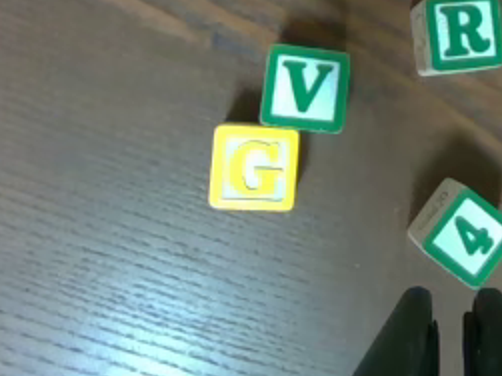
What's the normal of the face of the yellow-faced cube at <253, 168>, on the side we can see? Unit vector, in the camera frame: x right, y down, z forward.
[-0.05, 0.14, -0.99]
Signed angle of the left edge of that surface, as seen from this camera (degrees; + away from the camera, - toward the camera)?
3
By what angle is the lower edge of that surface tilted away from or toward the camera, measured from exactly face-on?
7 degrees away.
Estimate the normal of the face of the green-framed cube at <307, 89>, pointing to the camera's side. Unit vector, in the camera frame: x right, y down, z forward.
[-0.07, 0.12, -0.99]
